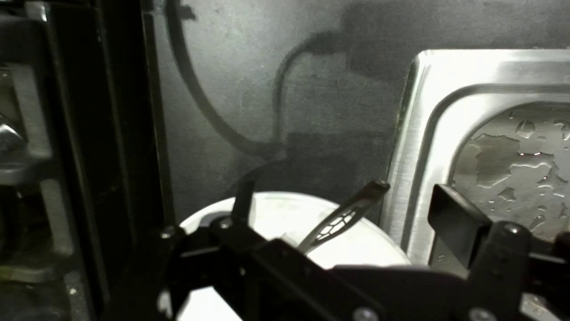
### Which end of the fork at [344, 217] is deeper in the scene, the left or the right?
the left end

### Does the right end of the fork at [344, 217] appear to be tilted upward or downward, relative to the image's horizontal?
upward

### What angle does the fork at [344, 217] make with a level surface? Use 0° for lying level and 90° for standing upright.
29 degrees

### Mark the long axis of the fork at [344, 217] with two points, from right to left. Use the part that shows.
[387, 182] and [301, 251]

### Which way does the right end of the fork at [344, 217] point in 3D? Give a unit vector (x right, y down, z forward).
[0.36, -0.53, -0.77]

